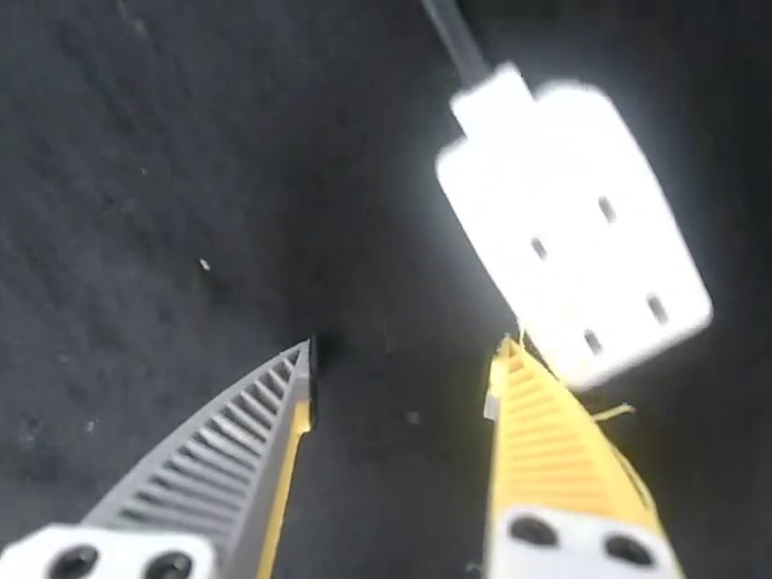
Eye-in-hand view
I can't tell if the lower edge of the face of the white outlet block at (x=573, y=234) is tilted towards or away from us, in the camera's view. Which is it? away from us
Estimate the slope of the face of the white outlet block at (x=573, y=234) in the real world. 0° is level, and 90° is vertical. 1 deg
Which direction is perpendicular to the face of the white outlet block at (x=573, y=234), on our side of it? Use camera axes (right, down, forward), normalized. [0.03, 0.44, -0.90]
